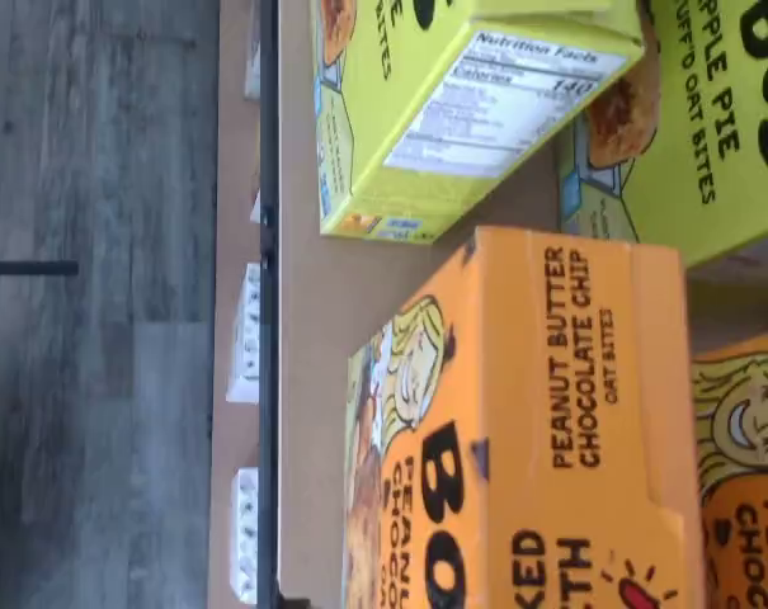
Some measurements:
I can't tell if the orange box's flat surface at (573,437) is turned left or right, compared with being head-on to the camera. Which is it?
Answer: Right.
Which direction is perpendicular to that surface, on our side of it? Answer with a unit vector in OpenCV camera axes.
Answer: x=0.17, y=-0.27, z=-0.95
